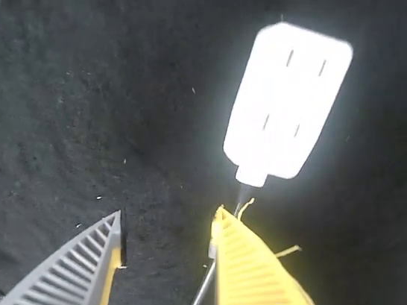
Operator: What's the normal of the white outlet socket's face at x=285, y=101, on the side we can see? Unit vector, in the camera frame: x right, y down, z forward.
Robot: x=0.06, y=0.24, z=-0.97
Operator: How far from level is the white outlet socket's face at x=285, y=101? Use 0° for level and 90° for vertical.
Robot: 5°.
